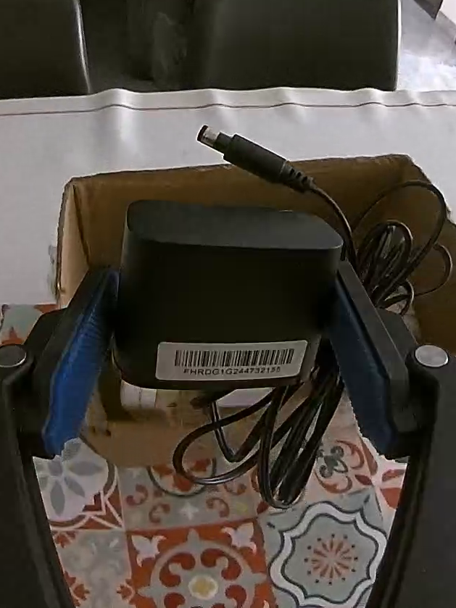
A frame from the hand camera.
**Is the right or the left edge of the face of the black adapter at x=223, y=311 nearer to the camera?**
left

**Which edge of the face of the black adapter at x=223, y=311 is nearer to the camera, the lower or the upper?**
upper

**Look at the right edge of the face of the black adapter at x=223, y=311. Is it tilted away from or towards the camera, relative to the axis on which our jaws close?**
away

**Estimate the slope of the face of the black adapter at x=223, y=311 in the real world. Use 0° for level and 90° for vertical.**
56 deg

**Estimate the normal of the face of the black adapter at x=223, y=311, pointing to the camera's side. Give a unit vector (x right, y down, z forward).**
(0.18, 0.48, -0.86)

